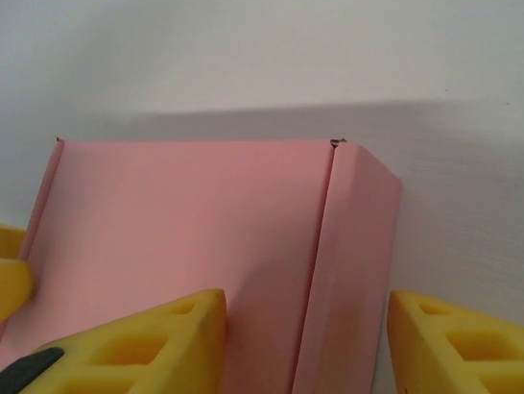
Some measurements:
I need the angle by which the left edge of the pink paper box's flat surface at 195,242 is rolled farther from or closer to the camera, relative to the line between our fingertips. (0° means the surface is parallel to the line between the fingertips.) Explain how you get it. Normal (right, down, forward): [-0.61, -0.20, -0.77]
Line between the fingertips: [0.99, 0.00, -0.13]
Result: Farther from the camera by 30°
